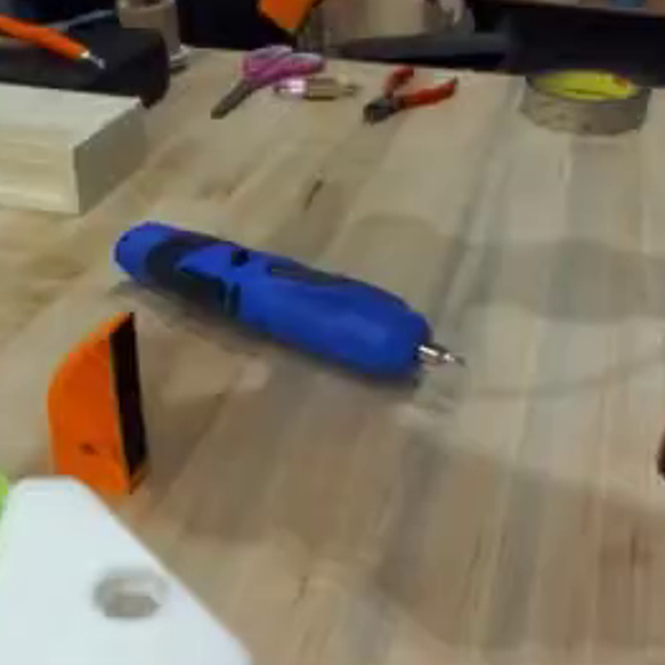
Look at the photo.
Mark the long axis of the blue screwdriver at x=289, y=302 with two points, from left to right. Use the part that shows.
x=118, y=239 and x=461, y=366
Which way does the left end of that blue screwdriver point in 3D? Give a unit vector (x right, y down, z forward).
(-0.82, -0.32, 0.47)
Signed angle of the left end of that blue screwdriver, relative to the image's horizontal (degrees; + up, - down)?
20
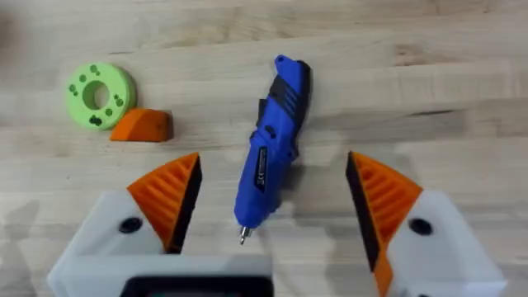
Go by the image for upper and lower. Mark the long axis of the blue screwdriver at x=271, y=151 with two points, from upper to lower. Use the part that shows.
x=299, y=60 and x=243, y=244
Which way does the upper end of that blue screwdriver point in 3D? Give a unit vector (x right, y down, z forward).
(0.29, -0.96, 0.00)
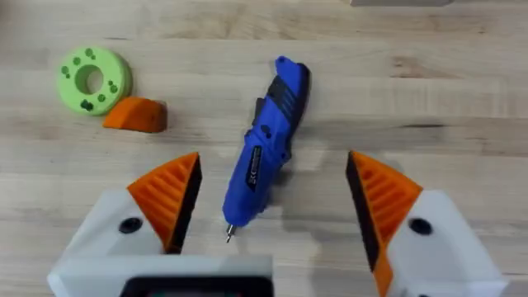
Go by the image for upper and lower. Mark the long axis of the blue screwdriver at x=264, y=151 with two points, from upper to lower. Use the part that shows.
x=301, y=63 and x=226, y=241
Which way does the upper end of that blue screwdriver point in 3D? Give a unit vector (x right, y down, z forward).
(0.39, -0.92, 0.03)
